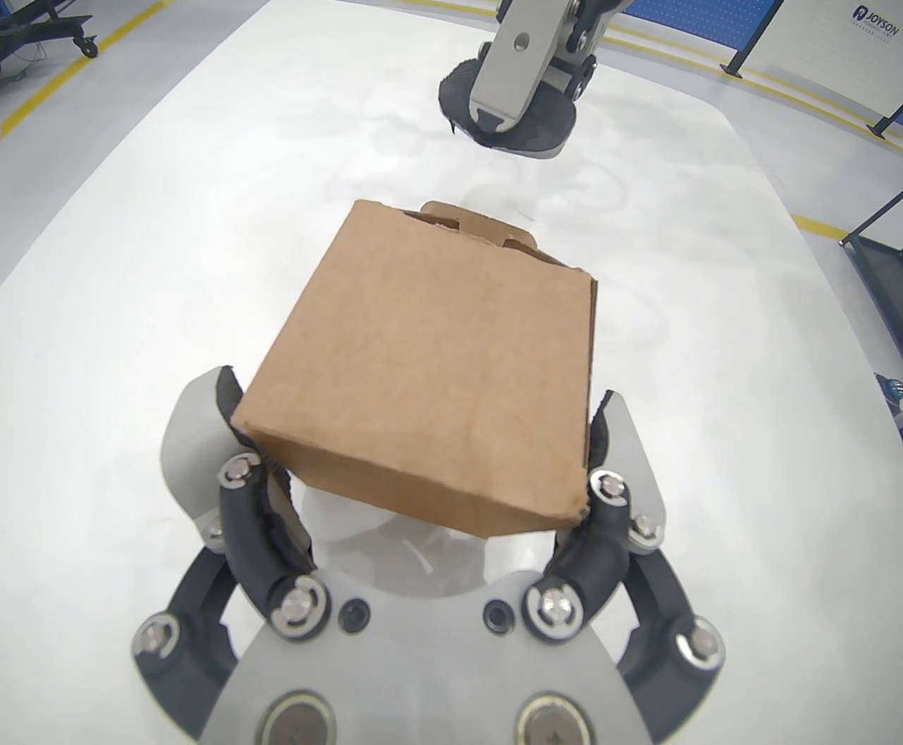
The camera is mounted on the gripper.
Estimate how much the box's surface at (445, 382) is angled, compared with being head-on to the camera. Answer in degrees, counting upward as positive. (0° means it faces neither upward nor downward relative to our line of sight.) 26
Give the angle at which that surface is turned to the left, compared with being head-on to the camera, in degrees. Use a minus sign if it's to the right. -9
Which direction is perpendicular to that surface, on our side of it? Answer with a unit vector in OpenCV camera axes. x=0.15, y=-0.45, z=-0.88
